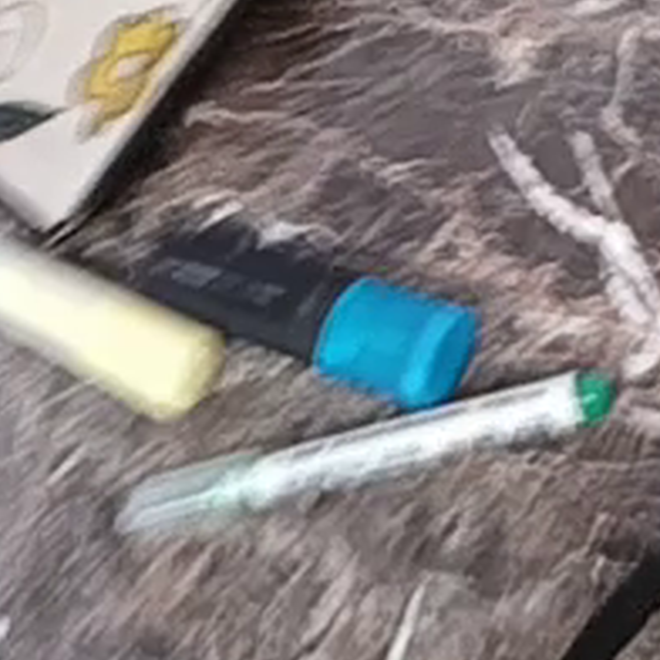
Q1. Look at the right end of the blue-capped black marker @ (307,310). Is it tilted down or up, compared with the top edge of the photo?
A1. down

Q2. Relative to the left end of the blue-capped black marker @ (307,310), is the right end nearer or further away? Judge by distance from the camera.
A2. nearer

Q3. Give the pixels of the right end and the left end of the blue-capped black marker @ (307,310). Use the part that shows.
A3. (464,375) and (148,247)

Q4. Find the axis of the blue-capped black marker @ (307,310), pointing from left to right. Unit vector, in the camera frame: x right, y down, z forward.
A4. (0.71, 0.30, -0.64)

